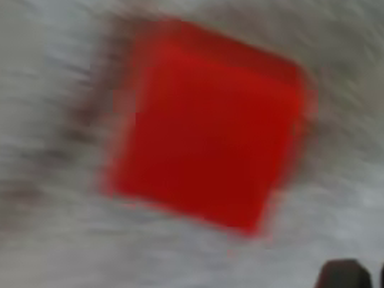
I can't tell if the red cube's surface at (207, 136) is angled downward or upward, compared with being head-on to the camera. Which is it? Downward.
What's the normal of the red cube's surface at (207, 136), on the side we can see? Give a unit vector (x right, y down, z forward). [-0.10, 0.23, -0.97]
